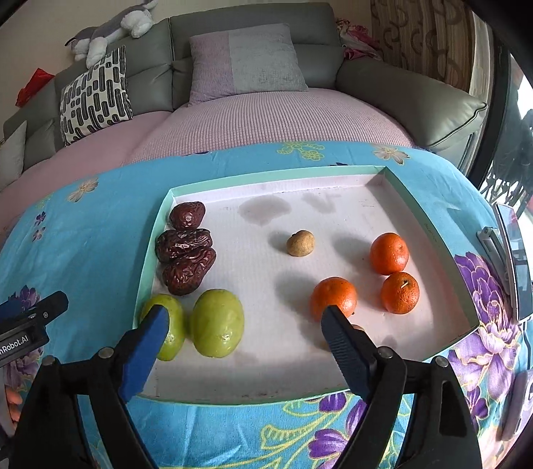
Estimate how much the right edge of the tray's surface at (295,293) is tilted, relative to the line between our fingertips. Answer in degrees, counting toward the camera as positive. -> 8
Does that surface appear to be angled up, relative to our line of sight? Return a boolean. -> True
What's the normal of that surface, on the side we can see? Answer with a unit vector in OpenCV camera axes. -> x=-0.05, y=-0.66, z=-0.75
